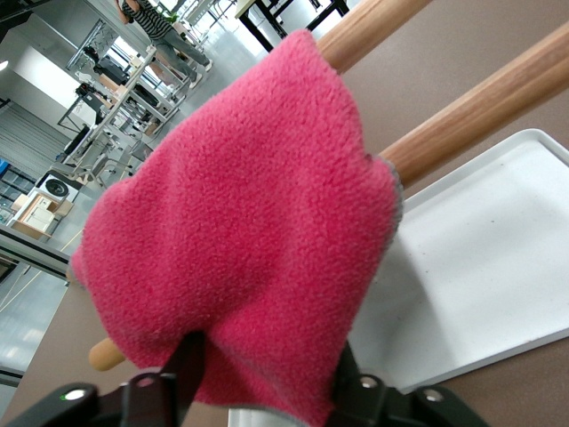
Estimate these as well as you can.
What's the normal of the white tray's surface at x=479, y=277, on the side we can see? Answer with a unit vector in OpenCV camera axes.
(-0.66, -0.54, -0.52)
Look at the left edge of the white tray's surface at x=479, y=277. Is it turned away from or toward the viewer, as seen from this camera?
away from the viewer
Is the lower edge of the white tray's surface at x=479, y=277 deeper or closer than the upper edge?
closer
